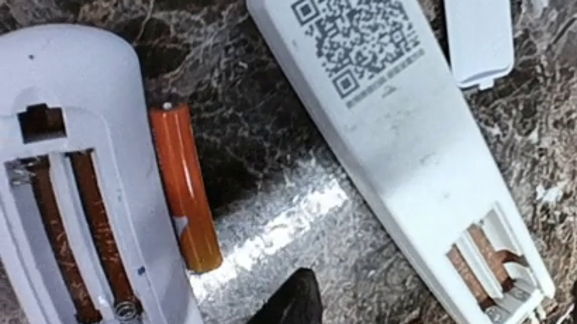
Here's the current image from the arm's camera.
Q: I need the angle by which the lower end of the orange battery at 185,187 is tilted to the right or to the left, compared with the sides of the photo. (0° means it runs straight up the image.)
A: Right by 14°.
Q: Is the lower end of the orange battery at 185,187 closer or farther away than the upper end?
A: Farther away.
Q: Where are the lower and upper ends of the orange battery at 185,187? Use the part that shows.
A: 208,270 and 167,103
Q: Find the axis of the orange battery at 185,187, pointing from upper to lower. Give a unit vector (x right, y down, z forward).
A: (0.16, 0.93, 0.32)
